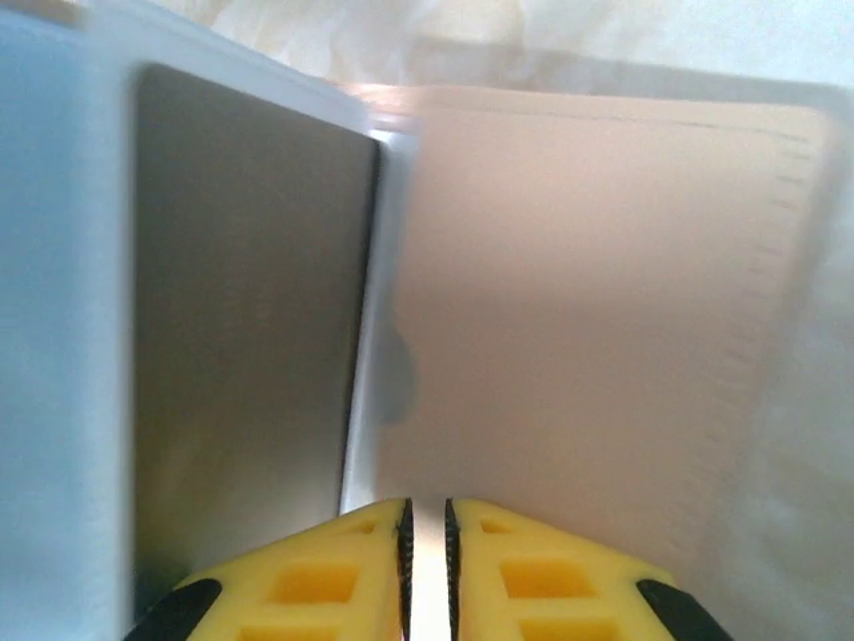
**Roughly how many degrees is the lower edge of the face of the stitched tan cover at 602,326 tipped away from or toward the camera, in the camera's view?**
away from the camera by 2°

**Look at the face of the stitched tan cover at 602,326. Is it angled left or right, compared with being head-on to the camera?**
left

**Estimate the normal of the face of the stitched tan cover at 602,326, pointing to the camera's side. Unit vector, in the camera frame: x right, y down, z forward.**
(-0.67, 0.02, -0.74)

